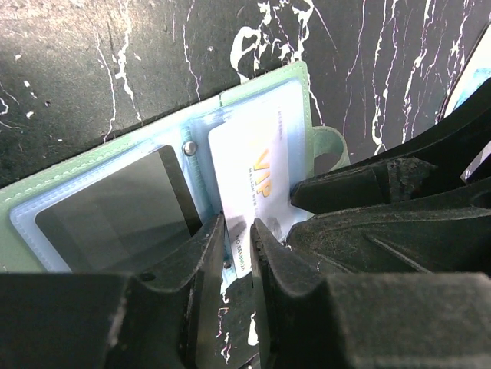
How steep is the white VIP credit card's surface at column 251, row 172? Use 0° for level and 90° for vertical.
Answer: 3 degrees.
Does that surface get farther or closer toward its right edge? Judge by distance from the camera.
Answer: Farther.
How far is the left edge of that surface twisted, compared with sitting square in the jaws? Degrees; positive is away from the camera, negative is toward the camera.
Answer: -43
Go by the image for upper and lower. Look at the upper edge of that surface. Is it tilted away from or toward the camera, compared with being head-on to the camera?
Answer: Toward.
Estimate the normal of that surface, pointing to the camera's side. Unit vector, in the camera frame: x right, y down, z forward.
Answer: (0.68, 0.30, -0.67)
